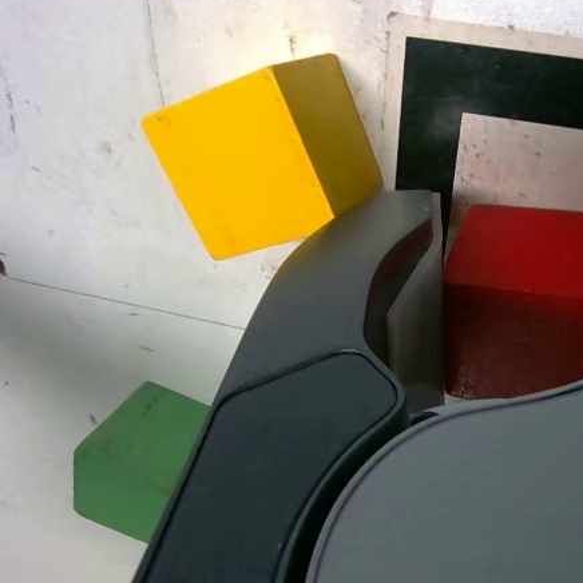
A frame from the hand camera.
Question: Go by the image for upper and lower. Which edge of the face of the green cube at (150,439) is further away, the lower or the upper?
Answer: upper

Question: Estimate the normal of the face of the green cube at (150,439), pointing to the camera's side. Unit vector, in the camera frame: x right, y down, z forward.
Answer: (0.16, -0.71, -0.69)

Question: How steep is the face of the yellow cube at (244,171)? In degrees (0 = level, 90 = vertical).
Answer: 2 deg

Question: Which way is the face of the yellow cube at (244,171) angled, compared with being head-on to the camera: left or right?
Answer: left

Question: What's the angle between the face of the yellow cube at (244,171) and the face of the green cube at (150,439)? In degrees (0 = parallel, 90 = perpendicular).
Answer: 81 deg

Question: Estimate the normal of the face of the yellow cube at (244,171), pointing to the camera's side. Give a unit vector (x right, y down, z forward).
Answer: (-0.41, 0.45, -0.79)

